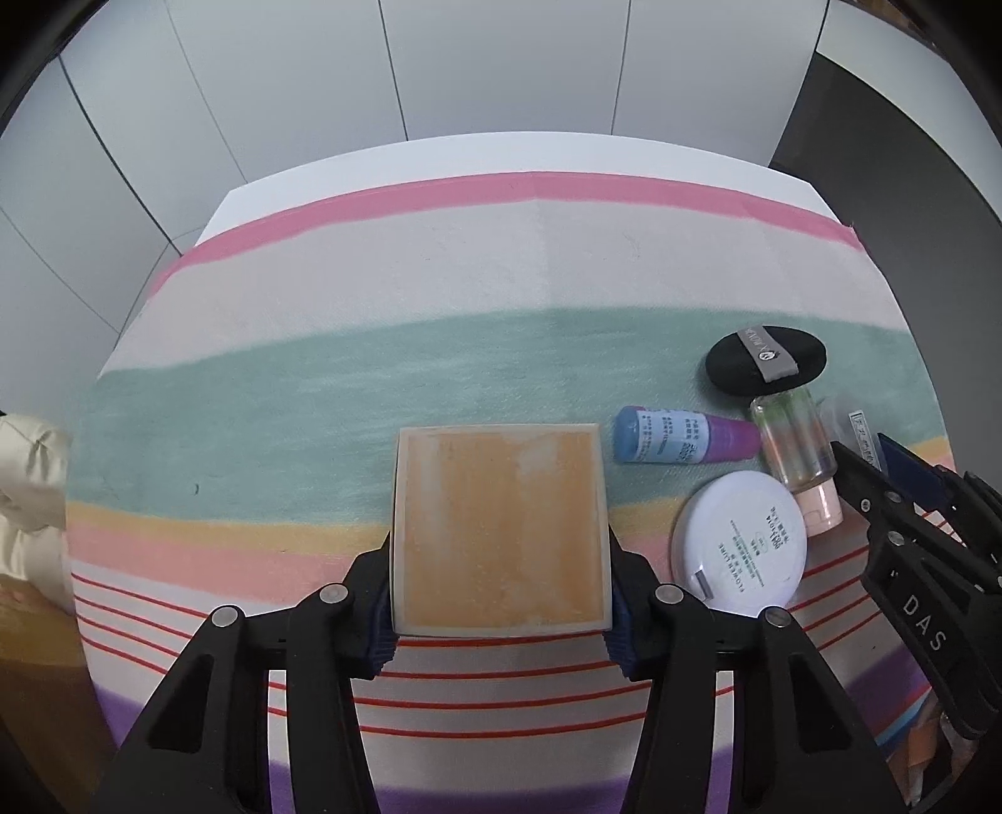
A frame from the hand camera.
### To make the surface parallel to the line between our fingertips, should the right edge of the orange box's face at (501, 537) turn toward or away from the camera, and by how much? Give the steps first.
Normal (right, down, forward): [-0.01, -0.37, -0.93]
Line between the fingertips: [1.00, 0.01, 0.02]
Result: Turn it away from the camera by 2°

